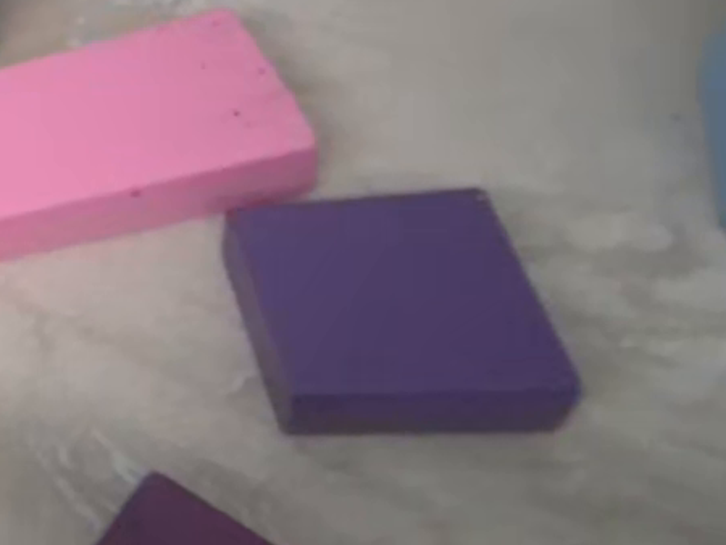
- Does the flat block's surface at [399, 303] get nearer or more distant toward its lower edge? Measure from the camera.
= nearer
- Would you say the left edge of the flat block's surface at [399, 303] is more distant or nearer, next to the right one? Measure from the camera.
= nearer
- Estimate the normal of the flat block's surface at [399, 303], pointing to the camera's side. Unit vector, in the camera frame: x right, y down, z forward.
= [0.13, -0.47, -0.87]
